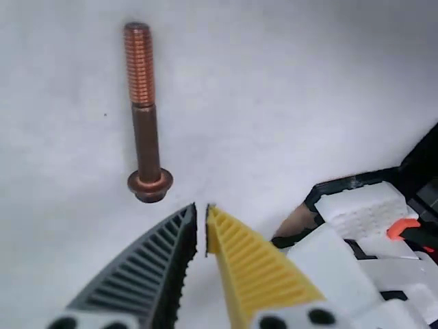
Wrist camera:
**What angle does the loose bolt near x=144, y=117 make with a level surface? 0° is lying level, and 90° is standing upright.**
3°

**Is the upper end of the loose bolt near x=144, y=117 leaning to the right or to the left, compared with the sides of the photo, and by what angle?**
5° left

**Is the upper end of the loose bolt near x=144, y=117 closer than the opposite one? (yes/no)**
yes

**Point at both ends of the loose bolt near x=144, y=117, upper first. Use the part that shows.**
x=136, y=22 and x=151, y=202

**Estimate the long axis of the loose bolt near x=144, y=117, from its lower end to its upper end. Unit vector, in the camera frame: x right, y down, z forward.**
x=0.06, y=-0.84, z=-0.54

